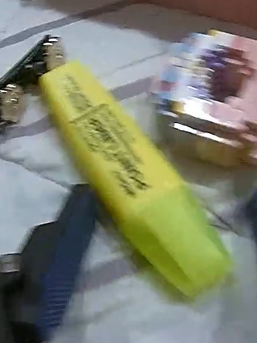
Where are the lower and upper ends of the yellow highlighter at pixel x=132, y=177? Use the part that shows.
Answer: x=215, y=284 and x=55, y=66
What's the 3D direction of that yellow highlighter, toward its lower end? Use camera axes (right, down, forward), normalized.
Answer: [0.52, 0.72, -0.45]
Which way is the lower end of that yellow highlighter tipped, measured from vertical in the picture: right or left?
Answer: right
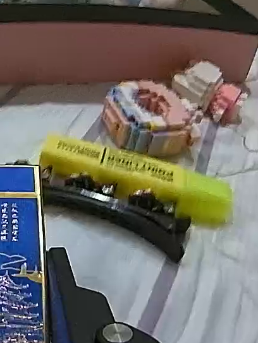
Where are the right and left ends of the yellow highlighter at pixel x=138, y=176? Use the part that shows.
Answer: x=233, y=209 and x=43, y=144
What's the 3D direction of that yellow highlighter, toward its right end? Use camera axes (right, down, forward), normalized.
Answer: [0.95, 0.32, 0.06]
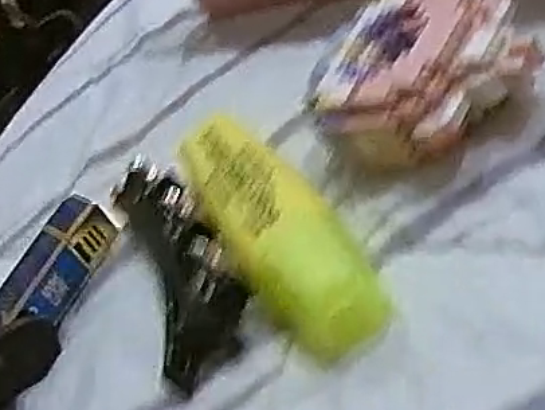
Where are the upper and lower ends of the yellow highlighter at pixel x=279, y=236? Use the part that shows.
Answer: x=201, y=124 and x=364, y=344
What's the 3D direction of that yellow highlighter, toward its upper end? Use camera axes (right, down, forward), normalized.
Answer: [-0.37, -0.45, 0.81]
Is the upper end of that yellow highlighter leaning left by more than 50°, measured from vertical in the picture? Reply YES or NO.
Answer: NO
